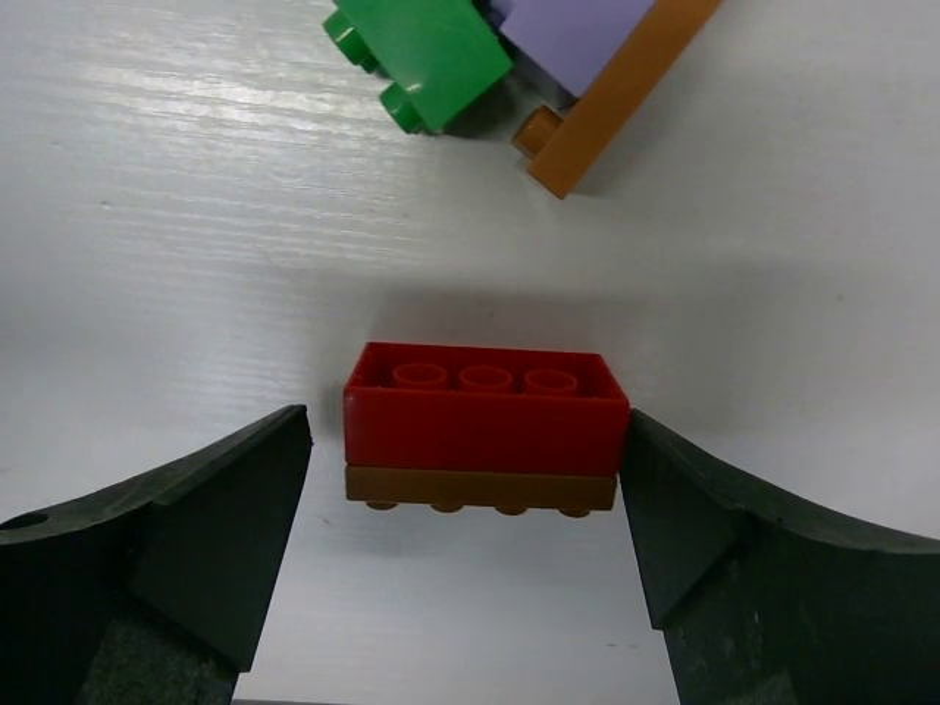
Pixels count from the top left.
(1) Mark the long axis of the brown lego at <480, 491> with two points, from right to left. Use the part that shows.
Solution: <616, 497> and <345, 485>
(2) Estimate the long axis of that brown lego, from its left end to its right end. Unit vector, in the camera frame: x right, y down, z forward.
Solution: x=1.00, y=0.06, z=0.03
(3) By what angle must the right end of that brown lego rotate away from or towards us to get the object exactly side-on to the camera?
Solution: Turn it towards us by 4 degrees
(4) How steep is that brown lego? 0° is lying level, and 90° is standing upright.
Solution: 1 degree
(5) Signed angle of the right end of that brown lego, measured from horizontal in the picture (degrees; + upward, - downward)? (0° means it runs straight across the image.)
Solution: -3
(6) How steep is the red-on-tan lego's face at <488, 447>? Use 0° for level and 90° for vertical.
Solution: 1 degree
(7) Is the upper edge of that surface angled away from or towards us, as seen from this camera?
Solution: Towards
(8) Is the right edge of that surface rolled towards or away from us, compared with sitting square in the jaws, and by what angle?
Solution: Away by 2 degrees
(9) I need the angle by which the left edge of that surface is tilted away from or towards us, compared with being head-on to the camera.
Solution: Towards by 2 degrees
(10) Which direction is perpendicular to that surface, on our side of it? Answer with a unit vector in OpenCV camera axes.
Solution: x=0.01, y=0.34, z=-0.94
